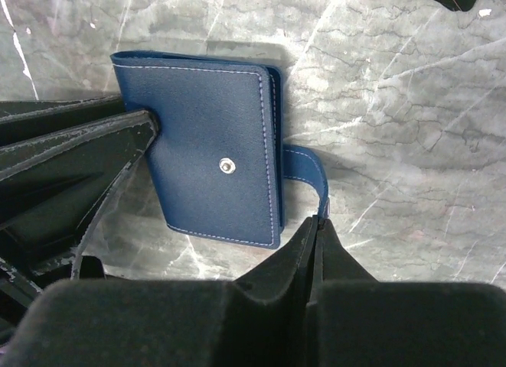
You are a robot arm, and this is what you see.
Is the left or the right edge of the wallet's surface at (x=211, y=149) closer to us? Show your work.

Normal (right, down, forward): [-0.36, 0.55, -0.76]
Result: the right edge

